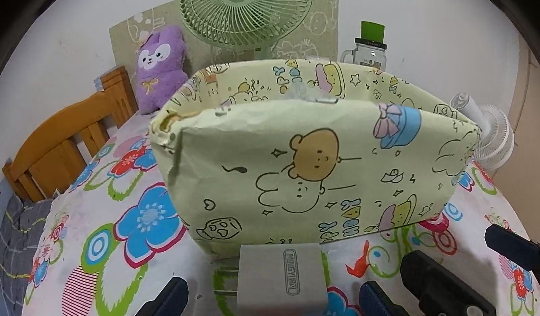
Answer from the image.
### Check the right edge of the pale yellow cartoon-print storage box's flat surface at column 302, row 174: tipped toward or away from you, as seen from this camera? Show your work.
Normal (right, down, forward): (0.17, 0.57, -0.81)
Result: away

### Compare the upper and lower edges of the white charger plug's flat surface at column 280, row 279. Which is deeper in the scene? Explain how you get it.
Normal (right, down, forward): (-0.04, -0.82, -0.57)
Result: upper

